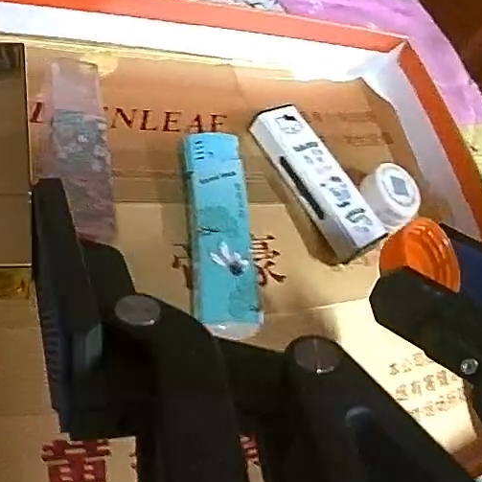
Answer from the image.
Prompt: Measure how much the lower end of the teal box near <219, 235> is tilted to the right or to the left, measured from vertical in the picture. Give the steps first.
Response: Ends: lower <227, 339>; upper <207, 131>
Result: 5° right

